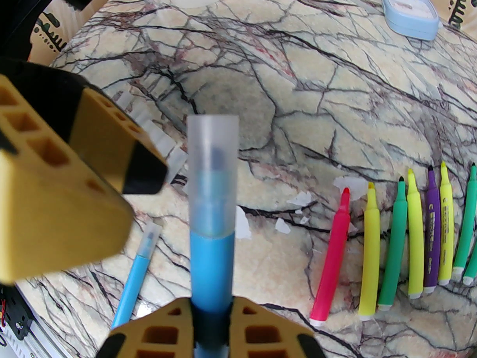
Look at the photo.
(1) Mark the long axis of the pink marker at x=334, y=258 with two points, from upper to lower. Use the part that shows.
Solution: x=346, y=187 and x=314, y=327
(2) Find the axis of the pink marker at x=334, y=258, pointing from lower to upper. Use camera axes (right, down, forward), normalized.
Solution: x=0.24, y=-0.93, z=0.27
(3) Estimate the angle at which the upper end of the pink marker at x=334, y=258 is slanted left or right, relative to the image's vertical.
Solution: 13 deg right
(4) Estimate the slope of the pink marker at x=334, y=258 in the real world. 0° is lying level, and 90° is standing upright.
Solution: 0 deg
